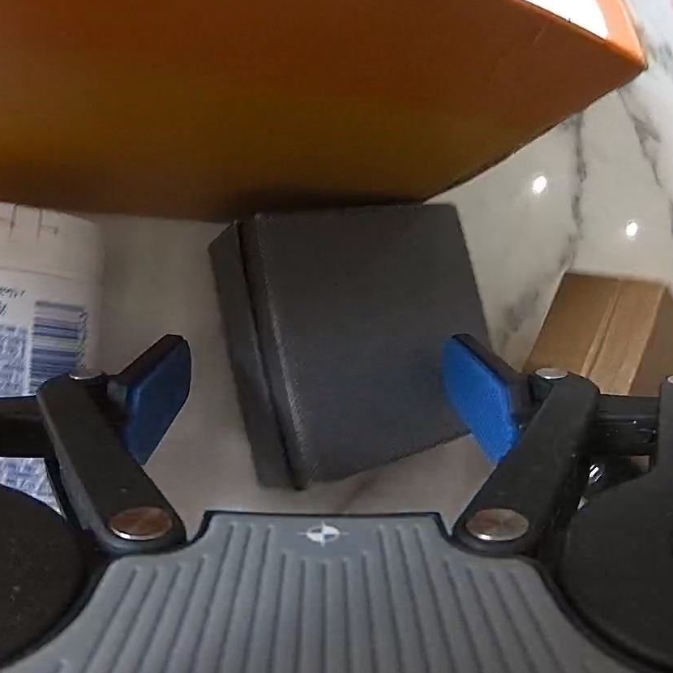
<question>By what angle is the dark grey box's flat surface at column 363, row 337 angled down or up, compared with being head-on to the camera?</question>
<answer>Up by 8°</answer>
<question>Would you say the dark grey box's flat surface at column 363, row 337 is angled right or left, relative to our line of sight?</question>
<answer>Right</answer>
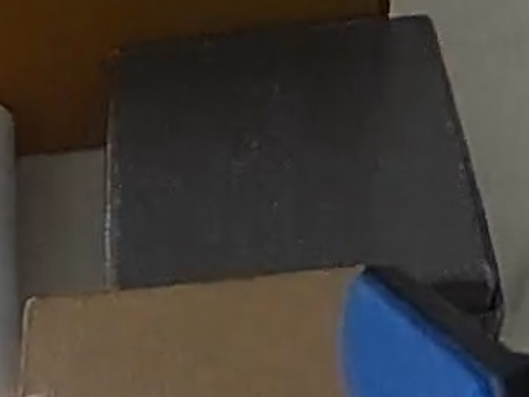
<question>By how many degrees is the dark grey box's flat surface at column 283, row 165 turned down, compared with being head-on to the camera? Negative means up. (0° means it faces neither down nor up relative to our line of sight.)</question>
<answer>-42</answer>
